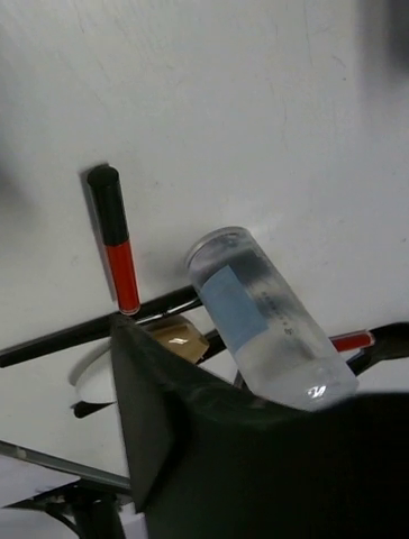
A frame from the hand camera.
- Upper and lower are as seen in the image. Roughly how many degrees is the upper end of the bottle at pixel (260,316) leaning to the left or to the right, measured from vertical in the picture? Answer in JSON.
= {"direction": "left", "degrees": 32}
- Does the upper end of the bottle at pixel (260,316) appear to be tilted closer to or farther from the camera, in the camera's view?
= farther
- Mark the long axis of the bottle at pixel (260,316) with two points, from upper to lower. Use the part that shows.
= (209,234) and (318,410)
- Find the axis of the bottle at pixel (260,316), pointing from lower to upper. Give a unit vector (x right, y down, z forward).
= (-0.40, -0.74, 0.54)
